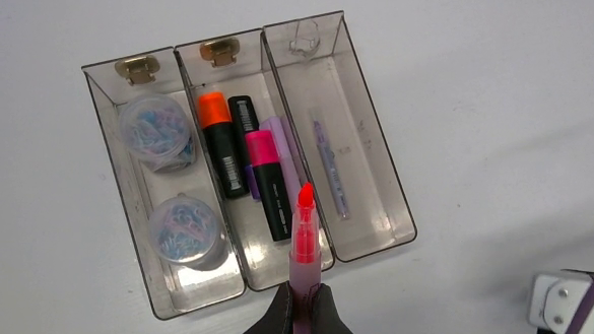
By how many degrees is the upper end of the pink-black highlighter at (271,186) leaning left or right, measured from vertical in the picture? Left by 14 degrees
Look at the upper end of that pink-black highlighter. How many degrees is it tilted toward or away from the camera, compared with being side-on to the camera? Away by 8 degrees
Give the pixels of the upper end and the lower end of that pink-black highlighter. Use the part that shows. (257,130) and (285,239)
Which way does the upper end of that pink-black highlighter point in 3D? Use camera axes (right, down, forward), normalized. [-0.24, -0.96, 0.17]
